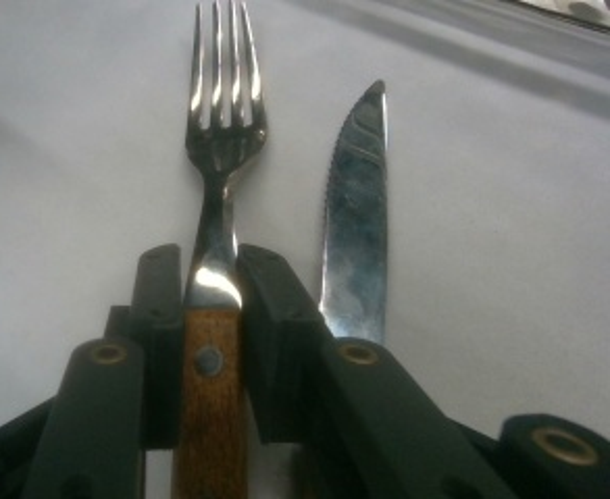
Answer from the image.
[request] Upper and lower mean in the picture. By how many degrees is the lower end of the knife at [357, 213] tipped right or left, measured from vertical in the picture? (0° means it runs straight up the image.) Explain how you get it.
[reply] Ends: lower [350, 338]; upper [364, 83]
Result: 3° left
